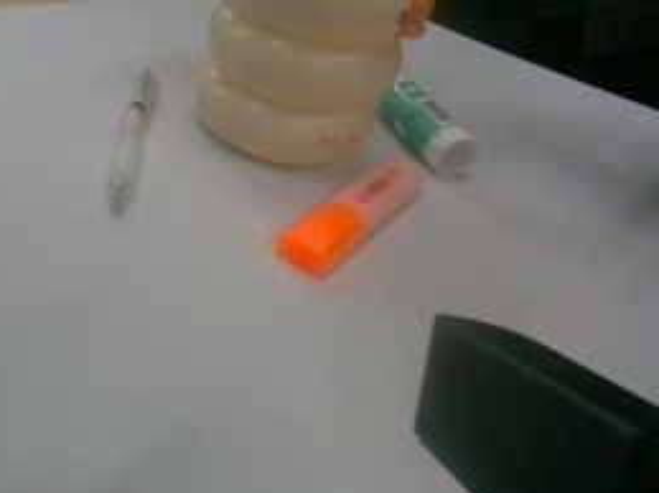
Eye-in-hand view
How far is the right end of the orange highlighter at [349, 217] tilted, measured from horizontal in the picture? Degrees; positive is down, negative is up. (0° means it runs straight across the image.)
-38
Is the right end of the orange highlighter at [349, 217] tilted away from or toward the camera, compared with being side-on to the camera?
away from the camera
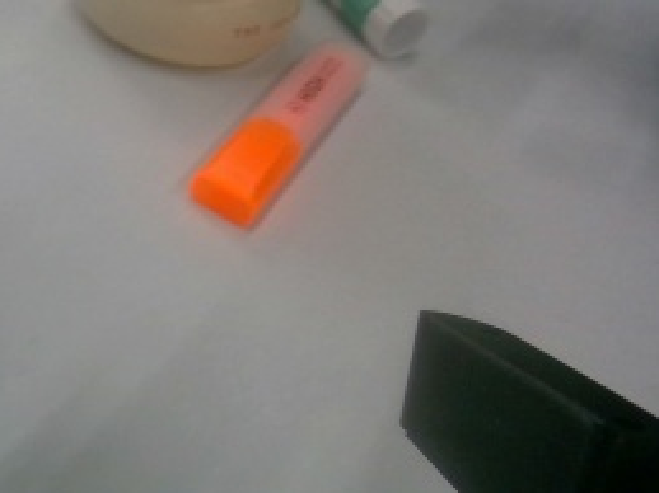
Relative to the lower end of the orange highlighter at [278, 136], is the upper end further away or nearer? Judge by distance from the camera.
further away
